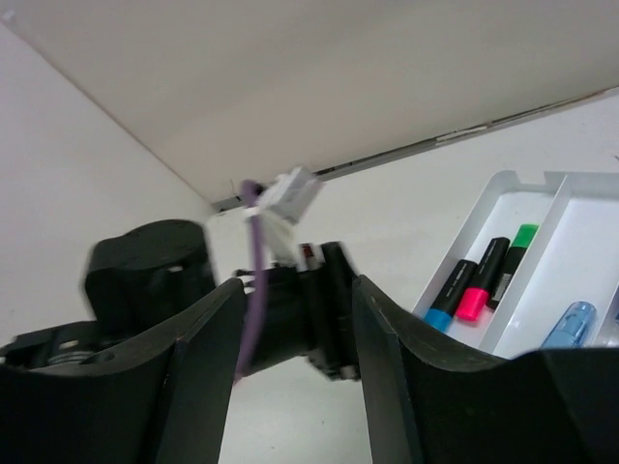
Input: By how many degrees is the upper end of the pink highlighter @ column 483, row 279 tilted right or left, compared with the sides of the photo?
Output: Right by 24°.
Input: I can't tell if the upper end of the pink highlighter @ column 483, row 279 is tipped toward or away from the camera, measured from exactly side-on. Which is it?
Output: Away.
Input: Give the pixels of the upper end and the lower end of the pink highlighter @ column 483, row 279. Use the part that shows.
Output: column 502, row 237 and column 464, row 320
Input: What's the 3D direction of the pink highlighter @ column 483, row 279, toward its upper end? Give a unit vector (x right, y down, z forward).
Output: (0.53, -0.78, 0.34)
